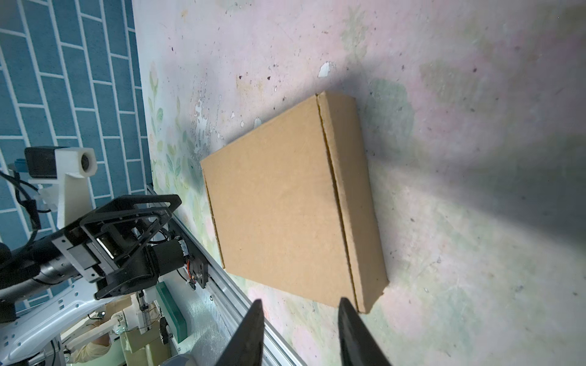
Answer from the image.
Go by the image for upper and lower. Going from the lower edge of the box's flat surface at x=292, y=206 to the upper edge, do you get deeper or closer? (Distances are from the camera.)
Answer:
Closer.
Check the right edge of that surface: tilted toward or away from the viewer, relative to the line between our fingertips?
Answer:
Toward.
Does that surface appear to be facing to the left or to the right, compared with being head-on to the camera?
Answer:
Left.
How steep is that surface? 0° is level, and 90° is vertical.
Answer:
1°.
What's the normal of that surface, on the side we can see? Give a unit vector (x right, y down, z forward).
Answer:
[-0.68, 0.17, -0.72]
